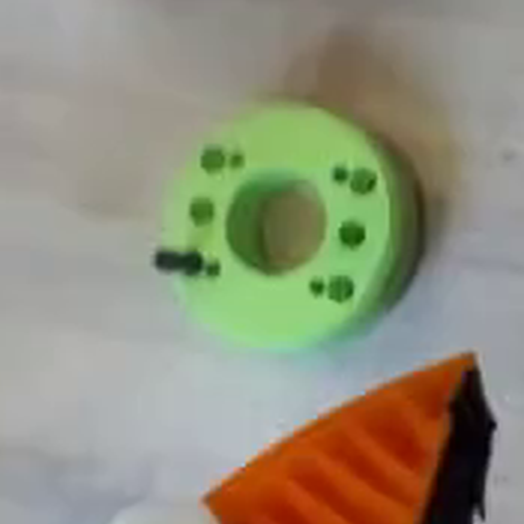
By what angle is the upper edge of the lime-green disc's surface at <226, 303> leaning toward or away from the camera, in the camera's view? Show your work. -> Normal (right, down, forward): x=-0.51, y=-0.20, z=-0.83
Result: 11 degrees away
